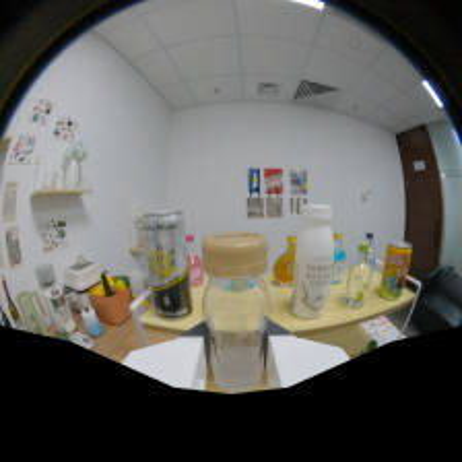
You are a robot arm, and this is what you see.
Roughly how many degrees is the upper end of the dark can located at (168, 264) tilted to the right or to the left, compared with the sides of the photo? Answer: to the left by 8 deg
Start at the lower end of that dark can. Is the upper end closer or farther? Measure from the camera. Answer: closer
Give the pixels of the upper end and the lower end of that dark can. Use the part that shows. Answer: (163, 211) and (177, 316)
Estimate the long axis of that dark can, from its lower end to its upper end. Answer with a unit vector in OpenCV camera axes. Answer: (-0.03, -0.99, -0.16)
